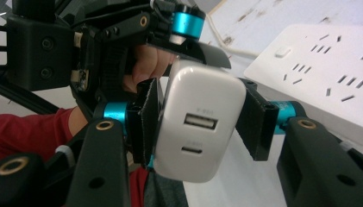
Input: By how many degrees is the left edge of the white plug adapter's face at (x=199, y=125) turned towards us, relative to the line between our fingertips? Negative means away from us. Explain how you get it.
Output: Normal (right, down, forward): [0.03, 0.29, -0.96]
Line between the fingertips: [1.00, 0.01, 0.01]
Result: 1
